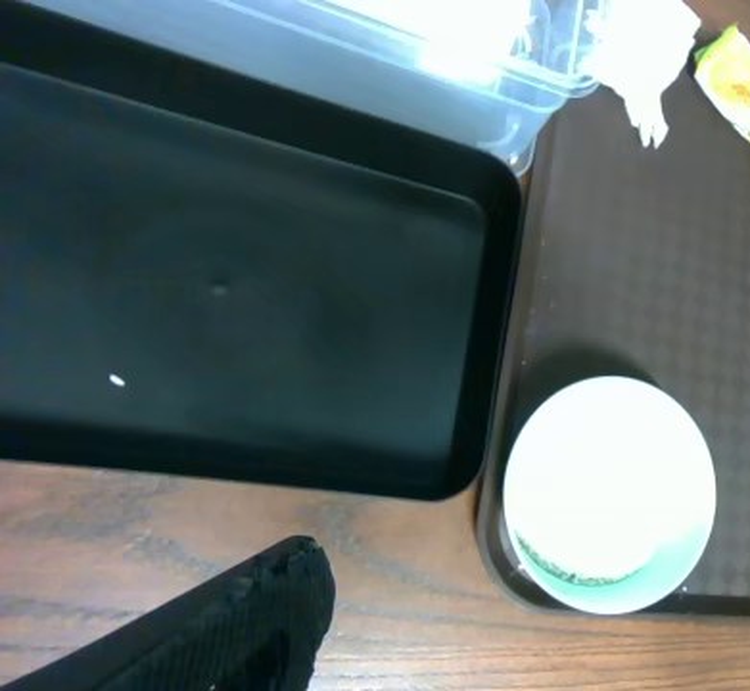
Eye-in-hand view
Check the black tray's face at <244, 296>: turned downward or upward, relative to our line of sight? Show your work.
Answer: Normal (right, down, forward): x=0.08, y=-0.19, z=-0.98
Result: upward
